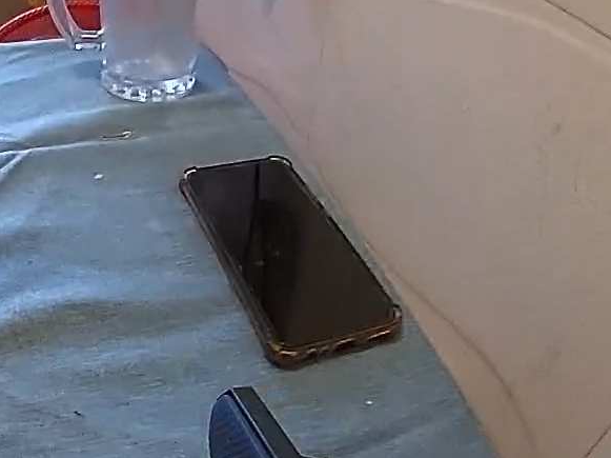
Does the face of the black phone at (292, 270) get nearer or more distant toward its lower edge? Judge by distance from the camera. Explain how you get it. Normal (right, down, forward): [0.14, -0.77, -0.62]
Result: Nearer
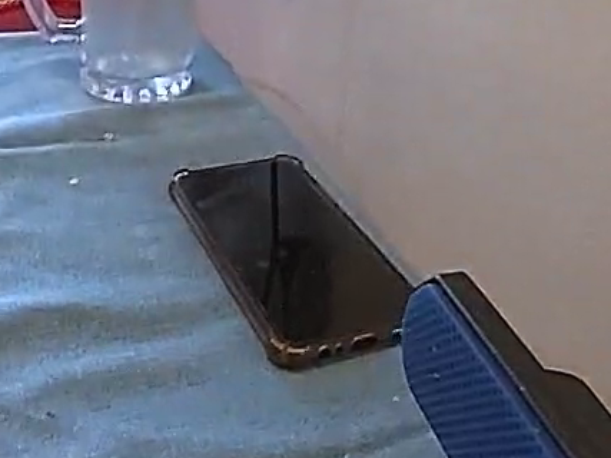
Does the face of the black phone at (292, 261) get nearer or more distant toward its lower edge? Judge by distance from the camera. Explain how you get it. Normal (right, down, forward): [0.08, -0.84, -0.54]
Result: Nearer
